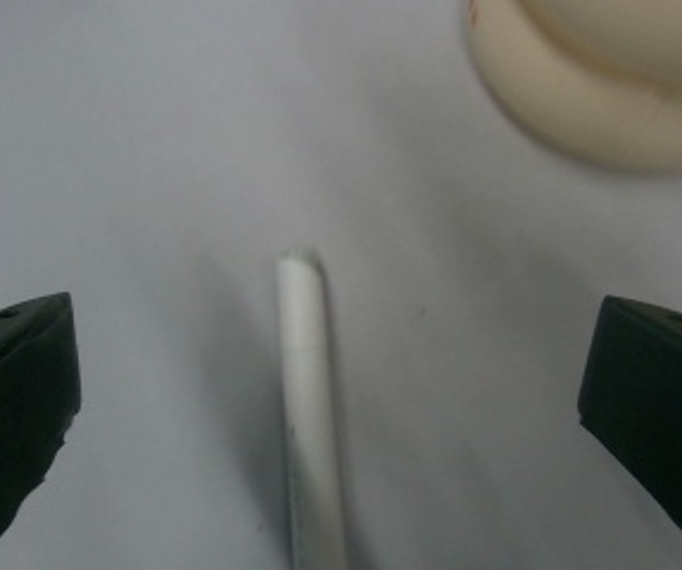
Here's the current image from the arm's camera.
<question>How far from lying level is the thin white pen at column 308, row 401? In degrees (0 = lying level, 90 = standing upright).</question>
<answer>0 degrees</answer>
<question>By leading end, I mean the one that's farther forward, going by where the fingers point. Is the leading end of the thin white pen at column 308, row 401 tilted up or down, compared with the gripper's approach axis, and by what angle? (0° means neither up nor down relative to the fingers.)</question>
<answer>57 degrees up</answer>
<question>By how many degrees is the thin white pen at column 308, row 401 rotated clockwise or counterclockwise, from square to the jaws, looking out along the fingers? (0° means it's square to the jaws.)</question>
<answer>4 degrees counterclockwise</answer>
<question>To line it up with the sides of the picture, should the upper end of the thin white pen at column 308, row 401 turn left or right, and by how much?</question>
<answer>turn it 4 degrees right</answer>
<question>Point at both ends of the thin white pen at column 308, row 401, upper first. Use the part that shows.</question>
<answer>column 297, row 252 and column 321, row 569</answer>
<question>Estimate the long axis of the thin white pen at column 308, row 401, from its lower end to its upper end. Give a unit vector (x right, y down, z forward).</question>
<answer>x=-0.09, y=-0.96, z=0.25</answer>
